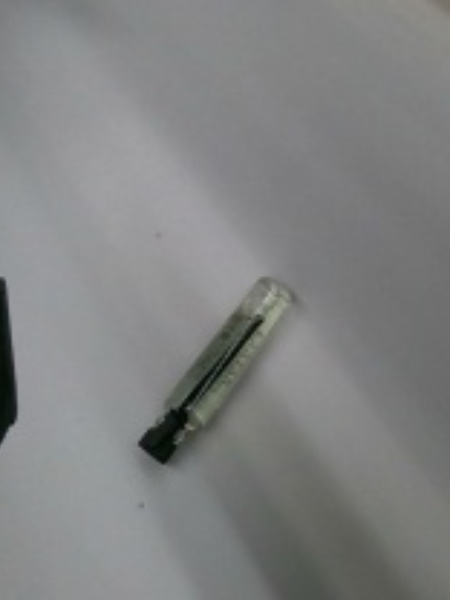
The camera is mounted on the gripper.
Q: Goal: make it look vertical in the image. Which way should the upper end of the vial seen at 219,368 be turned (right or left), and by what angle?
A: Turn it left by 36 degrees
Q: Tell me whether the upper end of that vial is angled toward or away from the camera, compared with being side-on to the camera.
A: Away from the camera
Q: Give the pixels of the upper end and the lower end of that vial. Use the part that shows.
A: 280,283 and 154,457
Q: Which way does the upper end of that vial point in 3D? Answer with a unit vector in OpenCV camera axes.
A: x=0.58, y=-0.77, z=0.28
